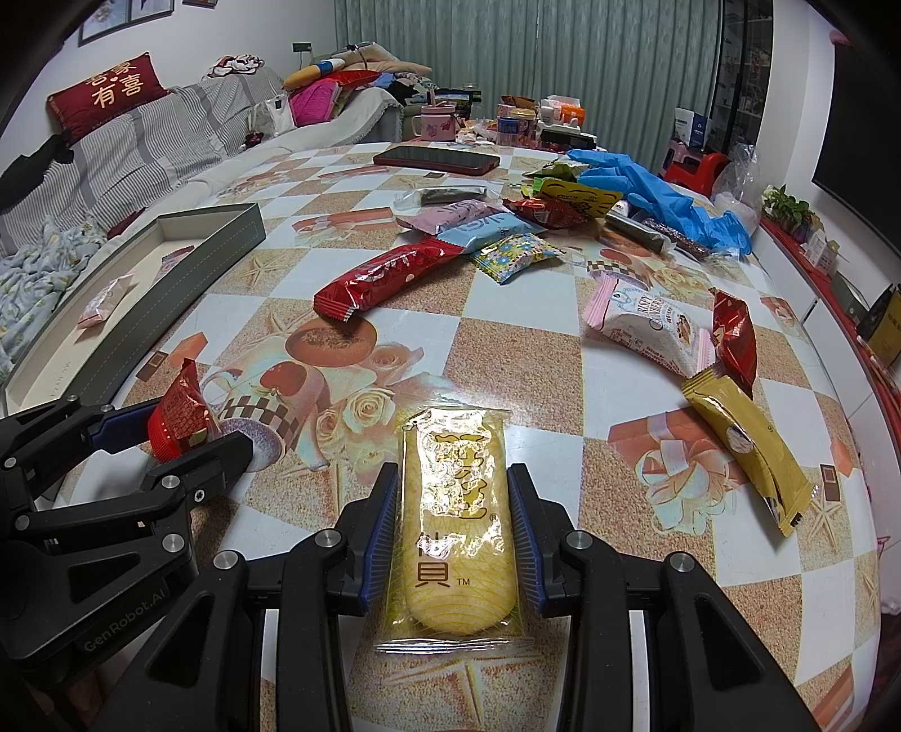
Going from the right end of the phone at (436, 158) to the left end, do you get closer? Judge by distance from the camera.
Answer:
No.
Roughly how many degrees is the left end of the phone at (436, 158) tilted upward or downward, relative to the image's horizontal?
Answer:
Up by 6°.
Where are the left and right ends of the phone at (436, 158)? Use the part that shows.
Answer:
(373, 153) and (498, 168)
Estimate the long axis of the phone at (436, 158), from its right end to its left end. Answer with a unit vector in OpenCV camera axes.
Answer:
(-0.89, -0.35, 0.30)
